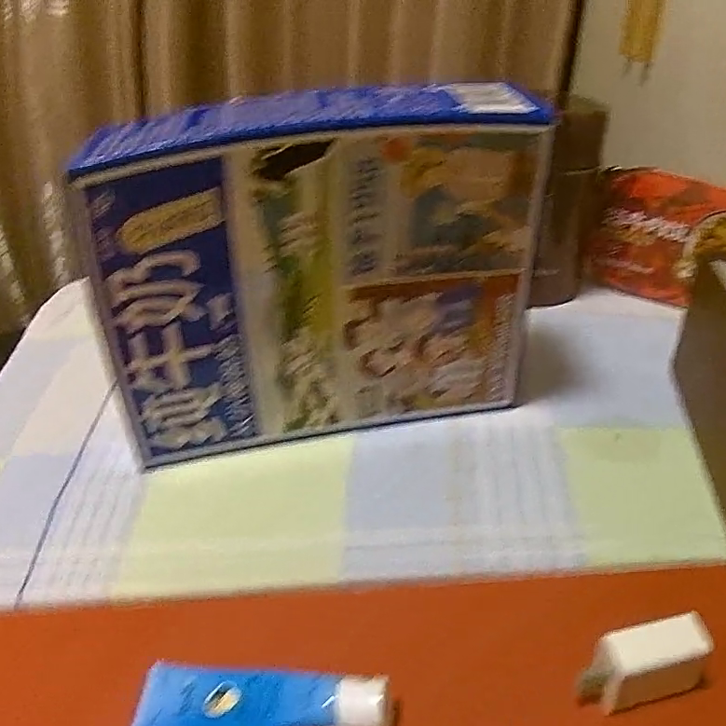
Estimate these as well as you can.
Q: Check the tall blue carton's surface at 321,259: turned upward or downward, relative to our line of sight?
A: downward
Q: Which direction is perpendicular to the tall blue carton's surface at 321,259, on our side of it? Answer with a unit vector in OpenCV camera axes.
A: x=0.14, y=0.55, z=-0.83
